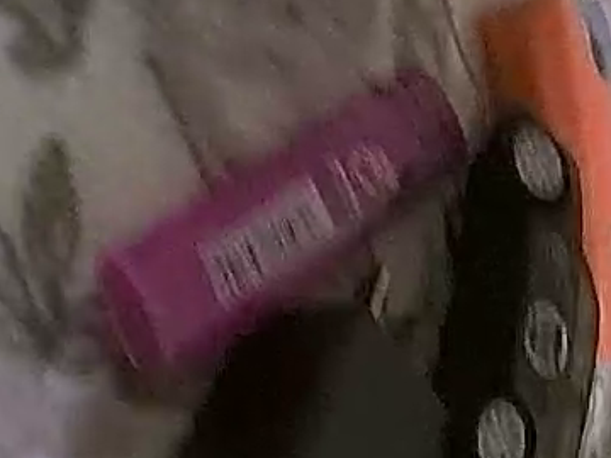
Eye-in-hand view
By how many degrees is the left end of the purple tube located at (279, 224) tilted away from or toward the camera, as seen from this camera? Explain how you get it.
Ends: left (107, 351); right (440, 89)
Axis, right to left (right, down, forward): [-0.64, 0.46, -0.61]
Result: 38° toward the camera
